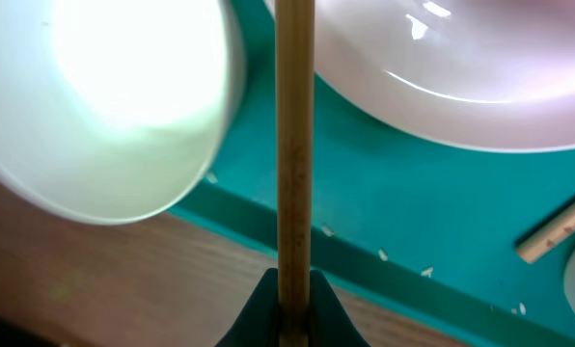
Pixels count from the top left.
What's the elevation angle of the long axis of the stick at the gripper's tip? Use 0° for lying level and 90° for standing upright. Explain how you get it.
Ends: upper (296, 0); lower (294, 346)
Axis, lower to upper (right, down, forward): (0.00, -0.95, -0.32)
Up: (-0.22, 0.35, -0.91)
Result: 2 deg
